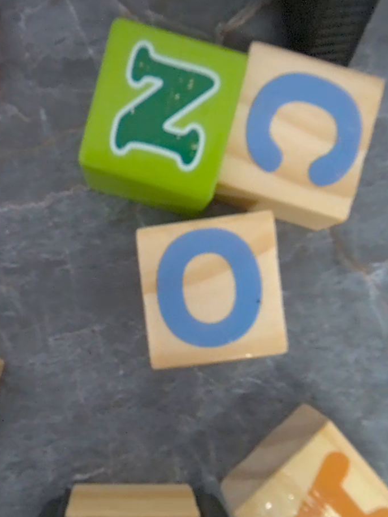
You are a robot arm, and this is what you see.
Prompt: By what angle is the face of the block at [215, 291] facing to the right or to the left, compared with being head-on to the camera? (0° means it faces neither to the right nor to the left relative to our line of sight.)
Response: To the right by 13°

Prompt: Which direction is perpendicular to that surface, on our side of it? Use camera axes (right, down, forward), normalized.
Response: (0.17, -0.08, -0.98)

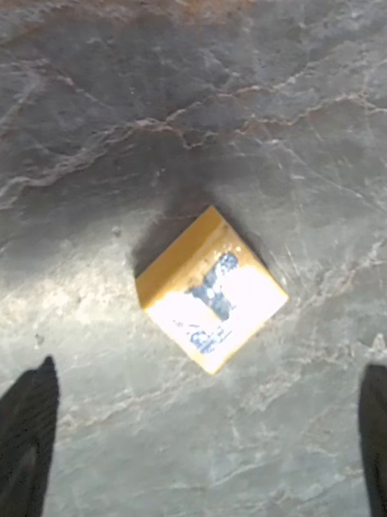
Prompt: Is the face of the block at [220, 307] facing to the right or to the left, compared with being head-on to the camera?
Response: To the right

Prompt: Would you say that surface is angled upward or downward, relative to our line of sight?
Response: Downward

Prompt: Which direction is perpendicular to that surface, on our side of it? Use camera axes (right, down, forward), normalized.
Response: (0.22, 0.44, -0.87)

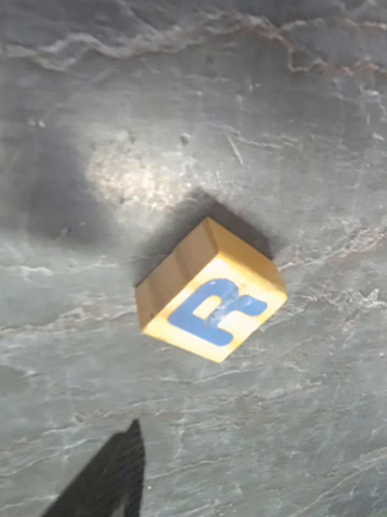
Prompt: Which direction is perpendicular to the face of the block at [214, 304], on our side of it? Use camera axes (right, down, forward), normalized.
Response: (0.21, 0.64, -0.74)

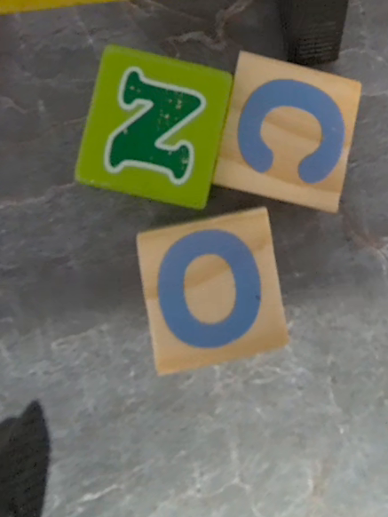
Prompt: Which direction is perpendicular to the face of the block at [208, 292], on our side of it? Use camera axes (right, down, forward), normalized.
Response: (-0.02, 0.14, -0.99)

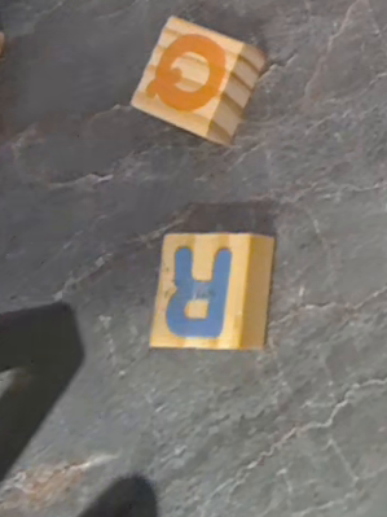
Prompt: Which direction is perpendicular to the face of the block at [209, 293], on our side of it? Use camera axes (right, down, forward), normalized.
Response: (-0.54, -0.08, -0.84)

